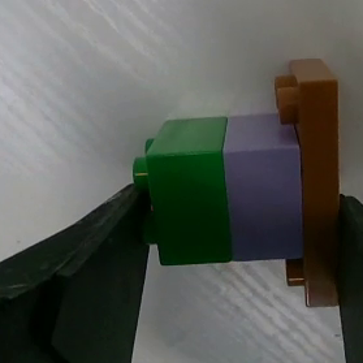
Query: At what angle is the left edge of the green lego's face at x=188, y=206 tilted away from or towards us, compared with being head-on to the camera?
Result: Away by 9°.
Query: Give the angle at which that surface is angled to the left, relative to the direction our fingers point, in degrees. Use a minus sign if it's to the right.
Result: 1
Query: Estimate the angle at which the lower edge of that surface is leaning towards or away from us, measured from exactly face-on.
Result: Away by 23°.
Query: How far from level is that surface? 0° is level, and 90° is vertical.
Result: 4°.
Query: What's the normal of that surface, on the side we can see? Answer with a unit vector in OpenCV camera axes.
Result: [-0.16, 0.34, -0.92]
